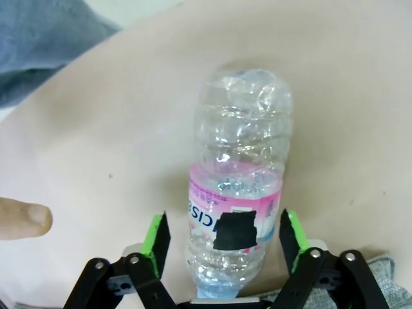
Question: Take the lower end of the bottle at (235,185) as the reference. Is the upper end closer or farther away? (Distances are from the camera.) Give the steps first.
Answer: Ends: upper (247,67); lower (218,301)
Axis, lower to upper (right, down, forward): [0.08, -0.97, -0.22]
Result: closer

